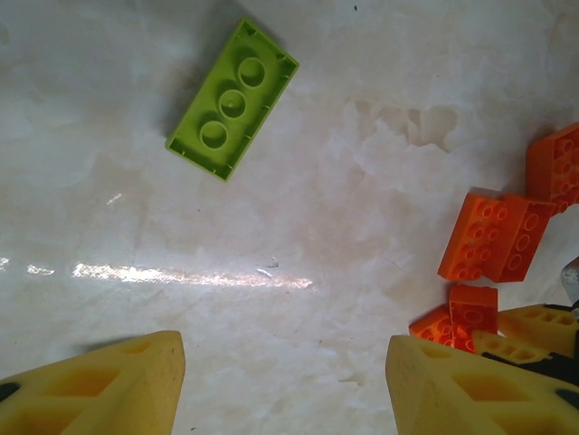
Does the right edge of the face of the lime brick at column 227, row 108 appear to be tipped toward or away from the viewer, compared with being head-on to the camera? away from the viewer
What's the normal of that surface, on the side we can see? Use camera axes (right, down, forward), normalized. (0.33, 0.31, -0.89)
